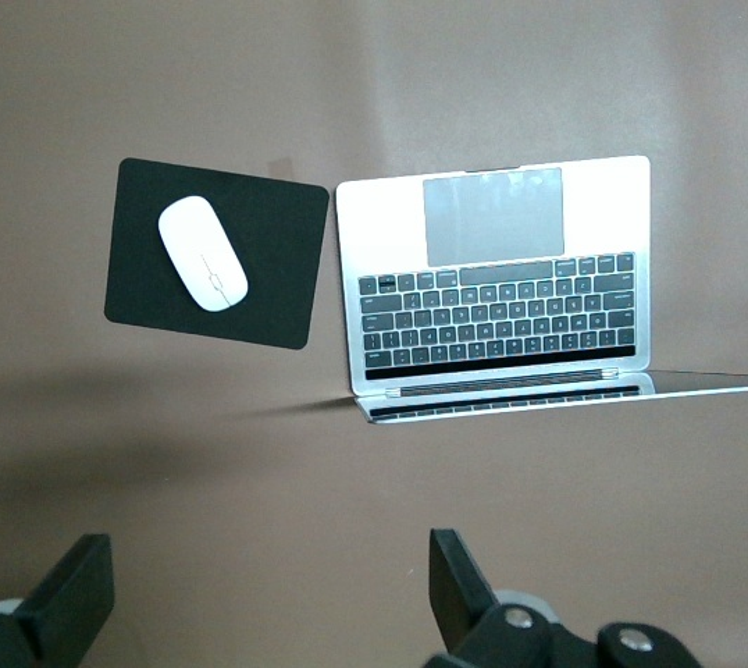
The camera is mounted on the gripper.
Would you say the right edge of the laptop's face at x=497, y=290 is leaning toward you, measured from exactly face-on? no
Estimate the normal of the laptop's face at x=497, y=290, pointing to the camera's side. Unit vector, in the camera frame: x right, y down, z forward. x=0.12, y=0.12, z=-0.99
